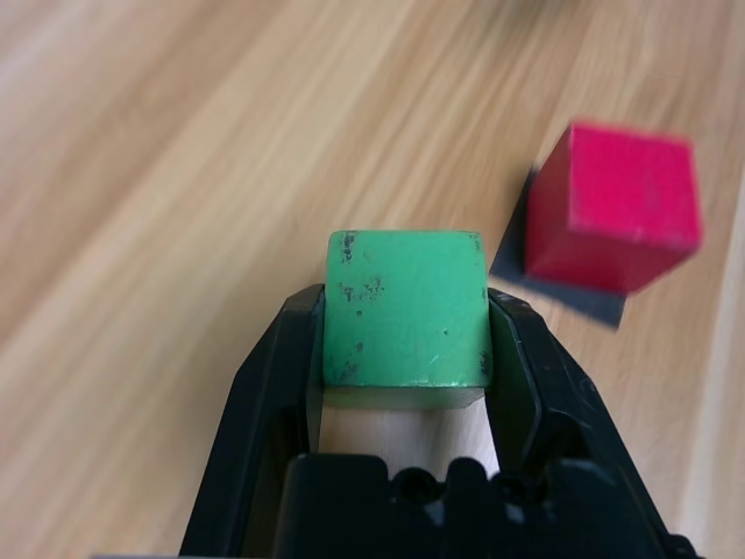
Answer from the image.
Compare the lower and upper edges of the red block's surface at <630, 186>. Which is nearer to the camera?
Lower
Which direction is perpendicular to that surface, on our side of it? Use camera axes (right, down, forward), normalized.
[0.00, -0.39, -0.92]
